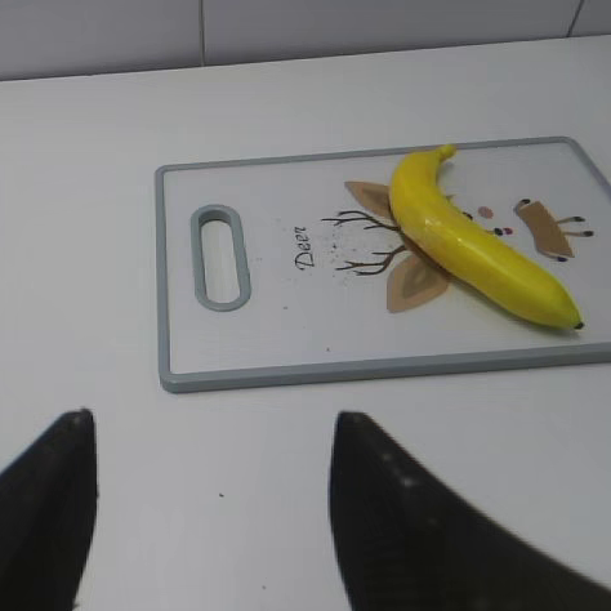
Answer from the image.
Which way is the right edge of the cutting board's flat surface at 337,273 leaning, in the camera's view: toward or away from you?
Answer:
away
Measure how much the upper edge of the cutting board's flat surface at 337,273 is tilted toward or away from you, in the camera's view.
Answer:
43° away
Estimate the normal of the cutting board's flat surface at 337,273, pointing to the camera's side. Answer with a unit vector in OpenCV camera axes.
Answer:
[0.08, -0.65, -0.76]
